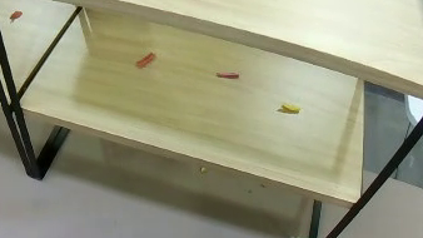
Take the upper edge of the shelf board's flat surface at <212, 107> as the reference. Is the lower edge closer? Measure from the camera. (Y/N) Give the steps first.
Normal (right, down, forward): (0.14, -0.62, -0.77)
Result: Y
